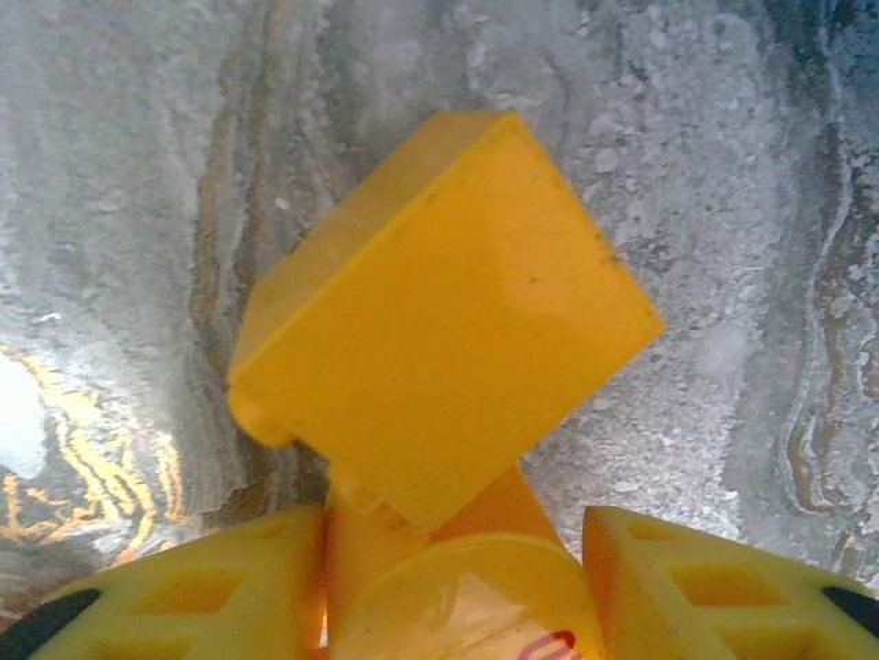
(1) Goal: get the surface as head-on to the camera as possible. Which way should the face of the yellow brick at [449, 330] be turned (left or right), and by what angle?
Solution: turn it left by 13 degrees
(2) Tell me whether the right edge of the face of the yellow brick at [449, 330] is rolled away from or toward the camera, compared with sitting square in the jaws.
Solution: away
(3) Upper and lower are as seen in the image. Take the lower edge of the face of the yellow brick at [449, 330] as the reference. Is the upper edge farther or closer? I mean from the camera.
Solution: closer
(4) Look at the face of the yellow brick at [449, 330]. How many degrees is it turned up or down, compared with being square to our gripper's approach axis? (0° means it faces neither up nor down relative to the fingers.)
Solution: up by 5 degrees
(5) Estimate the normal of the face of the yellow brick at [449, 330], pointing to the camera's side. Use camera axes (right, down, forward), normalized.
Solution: [0.20, 0.33, -0.92]
